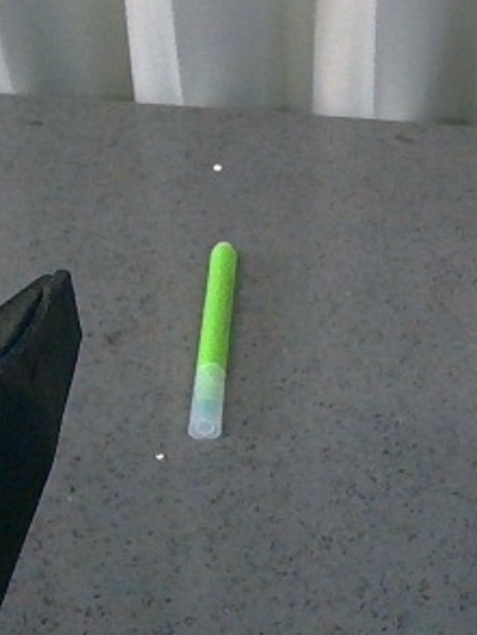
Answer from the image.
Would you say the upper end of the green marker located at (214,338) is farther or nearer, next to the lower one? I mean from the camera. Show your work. Ends: upper (224,242); lower (204,438)
Axis, lower to upper (right, down, forward): [0.05, -0.70, 0.71]
Result: Farther.
